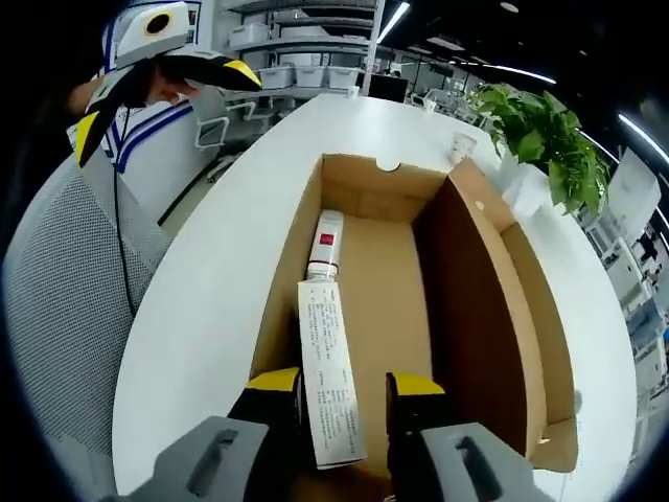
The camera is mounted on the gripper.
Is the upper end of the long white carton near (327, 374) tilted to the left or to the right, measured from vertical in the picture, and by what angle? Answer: 8 degrees left.
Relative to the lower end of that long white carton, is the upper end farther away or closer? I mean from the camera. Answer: Farther away.
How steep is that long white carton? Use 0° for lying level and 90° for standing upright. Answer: 7 degrees.
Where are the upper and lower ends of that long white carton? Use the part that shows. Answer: (316, 279) and (342, 467)
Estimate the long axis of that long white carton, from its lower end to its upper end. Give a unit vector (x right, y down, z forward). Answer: [-0.12, -0.65, 0.75]
